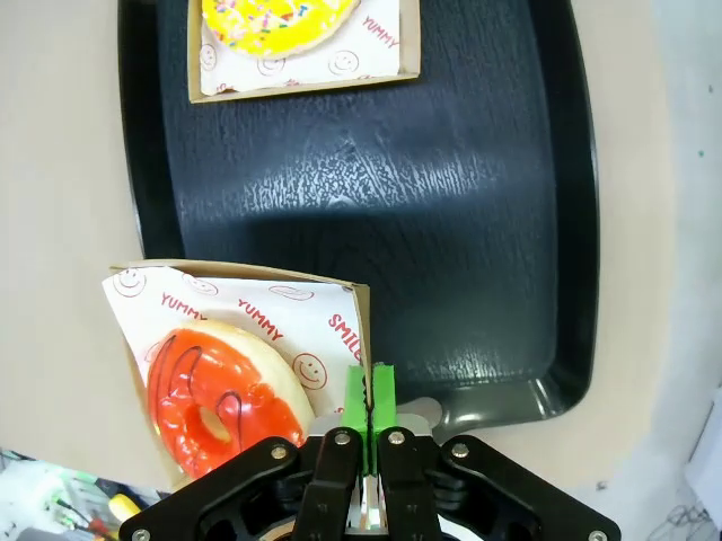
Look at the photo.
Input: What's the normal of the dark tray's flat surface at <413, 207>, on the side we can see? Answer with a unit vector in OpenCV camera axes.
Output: (-0.11, 0.25, -0.96)
